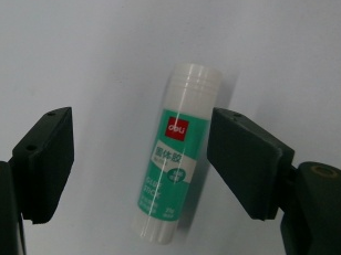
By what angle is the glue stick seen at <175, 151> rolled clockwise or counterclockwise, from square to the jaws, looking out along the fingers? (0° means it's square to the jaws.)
14 deg CW
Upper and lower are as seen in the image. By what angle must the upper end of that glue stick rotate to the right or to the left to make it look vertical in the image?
turn it 15 deg left
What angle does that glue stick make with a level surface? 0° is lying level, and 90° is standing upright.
0 deg
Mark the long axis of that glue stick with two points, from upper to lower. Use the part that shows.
<199, 65> and <151, 241>
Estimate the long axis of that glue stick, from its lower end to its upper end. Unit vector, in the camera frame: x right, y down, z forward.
[0.25, -0.96, -0.07]
